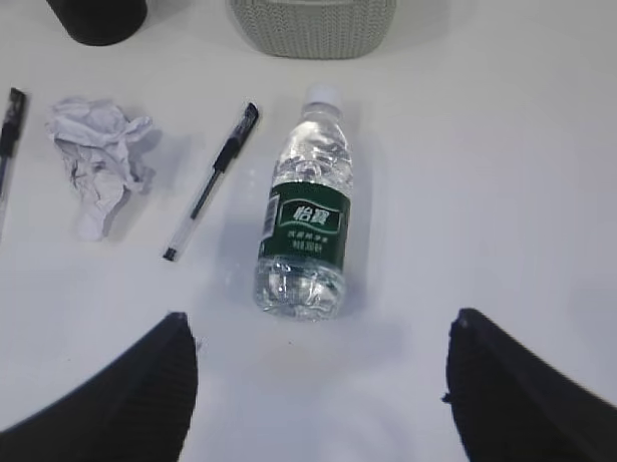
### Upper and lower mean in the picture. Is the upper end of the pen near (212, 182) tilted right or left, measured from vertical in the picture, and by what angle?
30° right

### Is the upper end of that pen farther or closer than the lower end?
farther

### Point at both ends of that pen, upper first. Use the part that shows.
(256, 106) and (167, 260)

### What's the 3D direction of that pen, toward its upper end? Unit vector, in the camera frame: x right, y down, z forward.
x=0.43, y=-0.87, z=0.24

